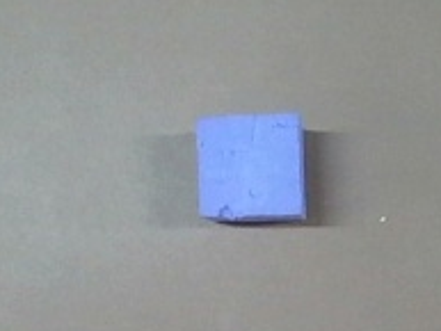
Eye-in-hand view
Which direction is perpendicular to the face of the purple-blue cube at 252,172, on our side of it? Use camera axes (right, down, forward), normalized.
[-0.11, -0.10, -0.99]
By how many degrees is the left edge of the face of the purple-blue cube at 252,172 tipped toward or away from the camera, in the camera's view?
Away by 5 deg
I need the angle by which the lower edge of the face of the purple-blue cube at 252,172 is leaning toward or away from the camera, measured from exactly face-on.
Toward by 6 deg
